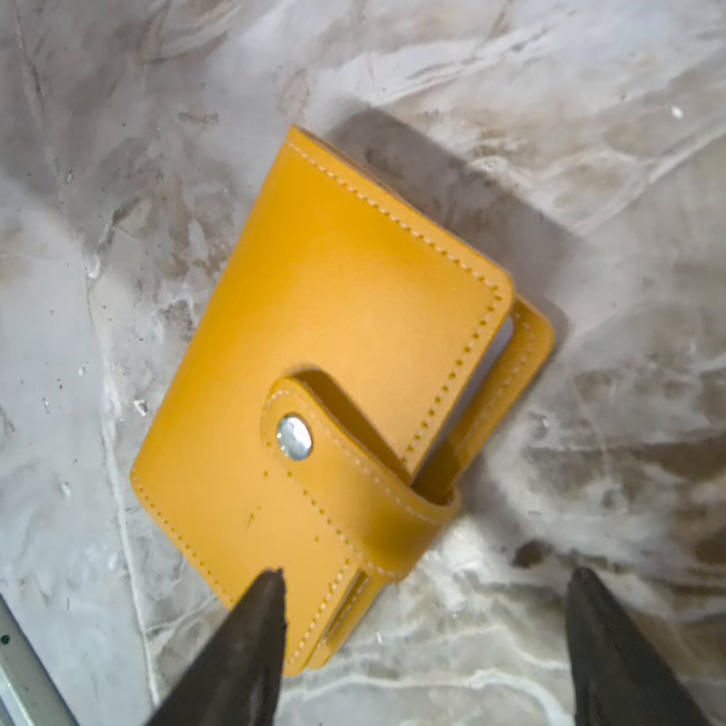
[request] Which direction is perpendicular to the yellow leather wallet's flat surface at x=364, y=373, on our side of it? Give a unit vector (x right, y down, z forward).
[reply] x=-0.55, y=0.11, z=-0.83
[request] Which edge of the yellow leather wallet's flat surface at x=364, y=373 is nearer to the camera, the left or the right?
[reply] the right edge
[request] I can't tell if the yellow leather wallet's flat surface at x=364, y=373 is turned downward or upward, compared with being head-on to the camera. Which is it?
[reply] downward
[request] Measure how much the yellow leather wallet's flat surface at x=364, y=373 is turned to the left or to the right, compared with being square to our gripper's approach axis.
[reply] 30 deg to the left
